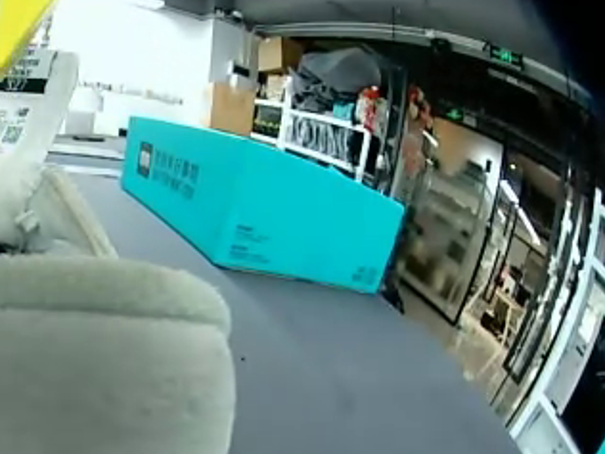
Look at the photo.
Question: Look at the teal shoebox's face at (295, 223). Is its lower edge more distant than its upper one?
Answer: yes

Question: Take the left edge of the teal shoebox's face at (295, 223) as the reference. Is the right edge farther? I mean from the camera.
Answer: yes

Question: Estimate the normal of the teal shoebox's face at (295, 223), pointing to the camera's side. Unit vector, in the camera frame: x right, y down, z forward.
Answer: (0.61, 0.34, -0.71)

